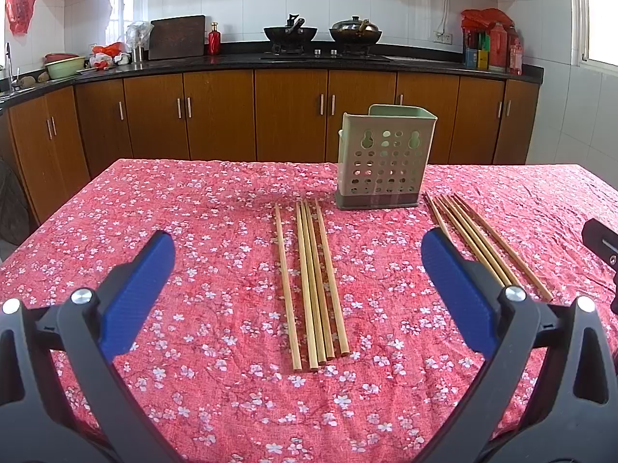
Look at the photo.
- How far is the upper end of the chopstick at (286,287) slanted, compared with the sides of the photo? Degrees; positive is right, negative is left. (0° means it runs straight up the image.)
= -7
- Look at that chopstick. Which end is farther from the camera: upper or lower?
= The upper end
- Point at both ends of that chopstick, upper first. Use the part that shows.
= (276,203) and (298,370)
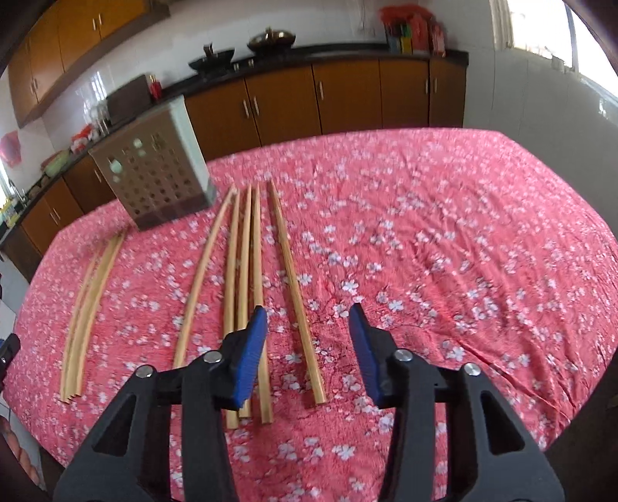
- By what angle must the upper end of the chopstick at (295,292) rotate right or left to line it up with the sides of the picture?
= Turn it right by 13 degrees
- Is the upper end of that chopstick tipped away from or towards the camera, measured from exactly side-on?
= Away from the camera
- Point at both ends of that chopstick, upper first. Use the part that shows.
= (272,179) and (322,403)
